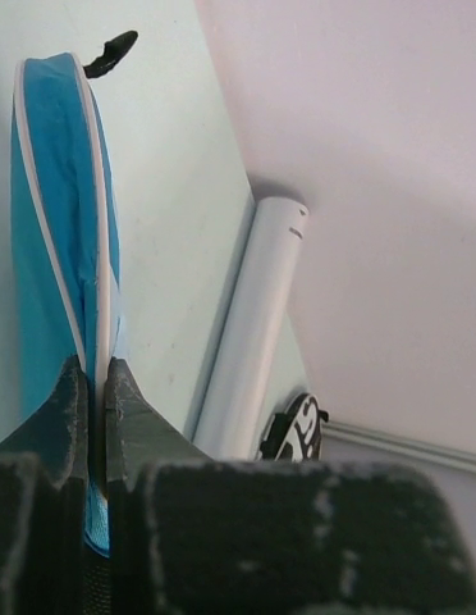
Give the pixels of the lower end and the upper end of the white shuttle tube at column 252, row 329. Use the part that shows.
column 218, row 458 and column 286, row 198
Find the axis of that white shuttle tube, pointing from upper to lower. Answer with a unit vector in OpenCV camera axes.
[-0.24, 0.93, -0.29]
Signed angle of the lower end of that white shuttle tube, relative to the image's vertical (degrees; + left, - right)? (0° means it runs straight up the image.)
15
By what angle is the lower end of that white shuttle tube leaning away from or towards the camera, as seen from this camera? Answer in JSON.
{"direction": "towards", "degrees": 16}
